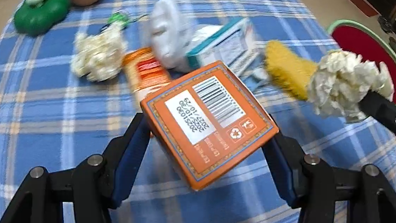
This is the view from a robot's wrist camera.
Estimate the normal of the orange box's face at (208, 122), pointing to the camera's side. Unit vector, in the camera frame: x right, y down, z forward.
(0.04, -0.36, -0.93)
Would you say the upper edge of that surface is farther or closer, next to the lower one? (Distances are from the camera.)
Farther.
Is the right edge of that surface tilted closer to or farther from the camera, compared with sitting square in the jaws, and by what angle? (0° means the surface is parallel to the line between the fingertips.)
Farther from the camera by 3 degrees.
